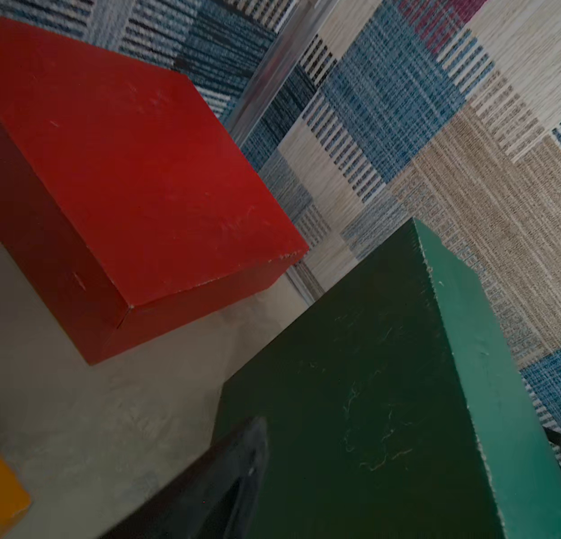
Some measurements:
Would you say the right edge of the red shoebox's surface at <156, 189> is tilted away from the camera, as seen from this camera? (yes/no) yes
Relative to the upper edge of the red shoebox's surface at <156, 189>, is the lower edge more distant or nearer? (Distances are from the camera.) nearer
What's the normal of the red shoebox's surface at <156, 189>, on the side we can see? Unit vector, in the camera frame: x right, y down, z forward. (0.51, -0.55, -0.66)
